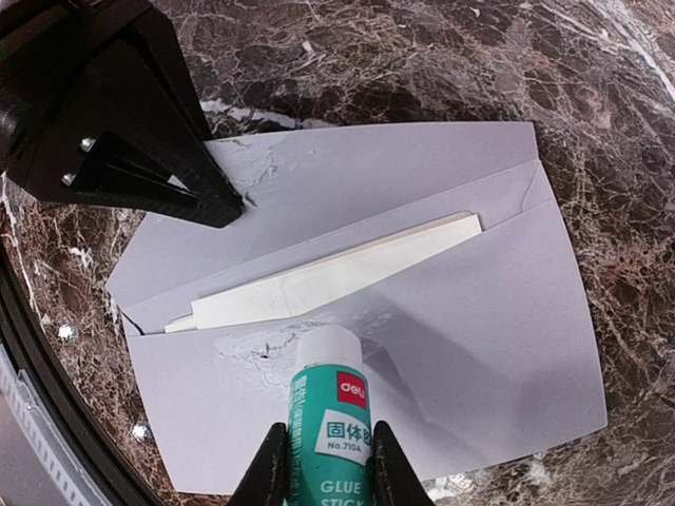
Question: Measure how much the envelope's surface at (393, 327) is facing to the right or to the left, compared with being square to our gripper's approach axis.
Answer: 18° left

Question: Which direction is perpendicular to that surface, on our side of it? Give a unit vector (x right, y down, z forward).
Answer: x=-0.26, y=-0.01, z=-0.97

